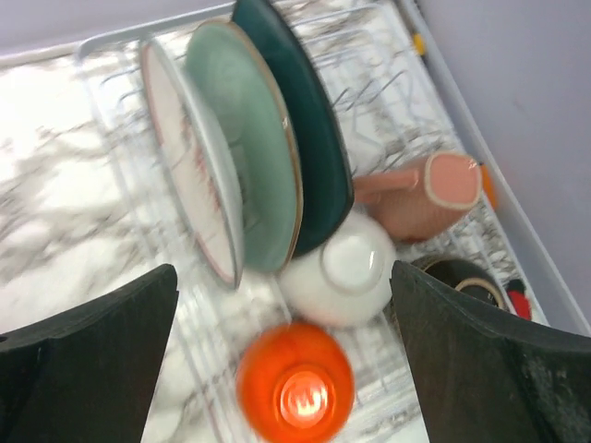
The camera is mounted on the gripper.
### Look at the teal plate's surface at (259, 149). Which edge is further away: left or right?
left

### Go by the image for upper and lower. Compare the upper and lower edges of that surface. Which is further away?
lower

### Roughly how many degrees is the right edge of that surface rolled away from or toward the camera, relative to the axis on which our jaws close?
60 degrees toward

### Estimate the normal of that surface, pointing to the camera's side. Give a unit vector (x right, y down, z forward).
[-0.87, 0.29, -0.40]

